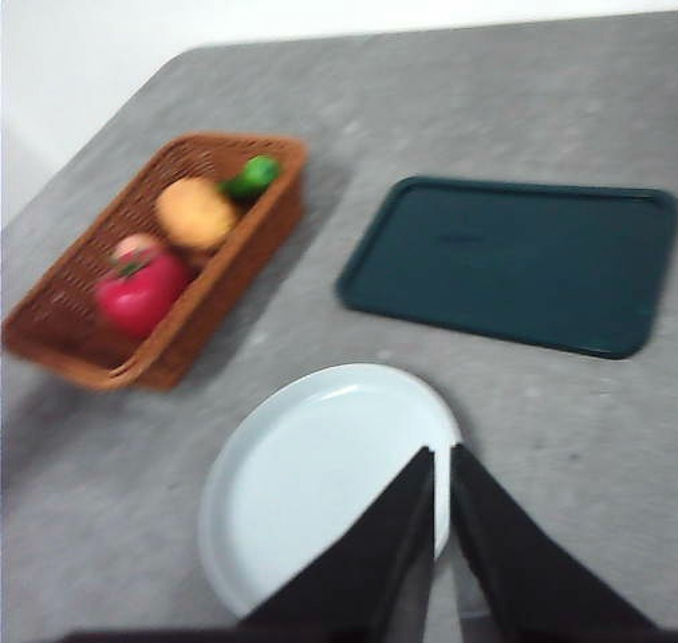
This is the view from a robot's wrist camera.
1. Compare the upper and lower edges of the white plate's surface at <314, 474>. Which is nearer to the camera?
lower
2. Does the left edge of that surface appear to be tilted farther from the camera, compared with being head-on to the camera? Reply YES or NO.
YES
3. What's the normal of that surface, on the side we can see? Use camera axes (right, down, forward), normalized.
(-0.39, -0.57, -0.72)
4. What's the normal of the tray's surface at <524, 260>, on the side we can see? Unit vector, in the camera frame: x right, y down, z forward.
(-0.40, -0.59, -0.70)
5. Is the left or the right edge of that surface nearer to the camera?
right
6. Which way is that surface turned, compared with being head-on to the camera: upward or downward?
up
